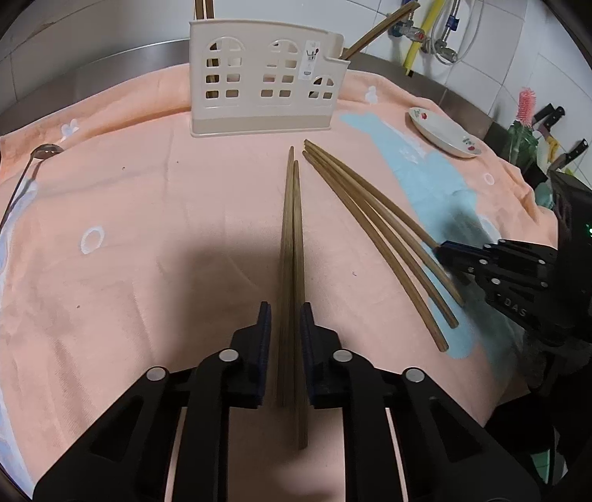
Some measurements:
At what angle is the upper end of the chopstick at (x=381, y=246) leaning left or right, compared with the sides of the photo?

left by 35°

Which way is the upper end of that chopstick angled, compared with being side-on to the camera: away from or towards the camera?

away from the camera

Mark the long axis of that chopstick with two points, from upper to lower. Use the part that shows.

(x=304, y=150) and (x=446, y=350)

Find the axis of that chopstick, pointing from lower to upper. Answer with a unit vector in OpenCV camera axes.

[-0.43, -0.78, 0.45]

